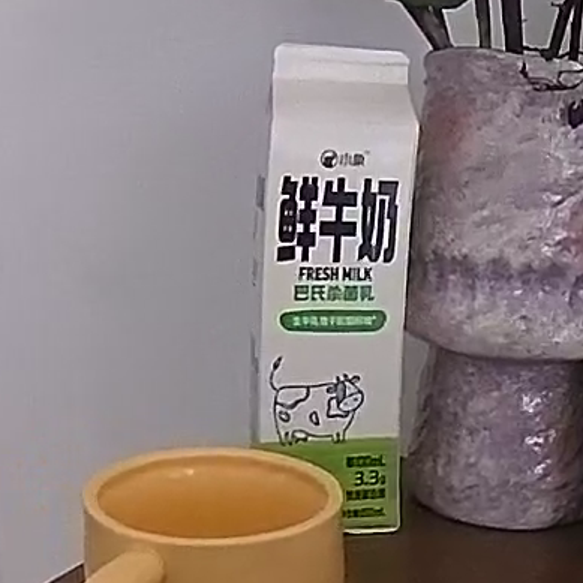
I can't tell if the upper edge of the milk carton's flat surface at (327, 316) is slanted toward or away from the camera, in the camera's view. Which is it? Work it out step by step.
Normal (right, down, forward): [0.11, 0.16, -0.98]
Result: Toward
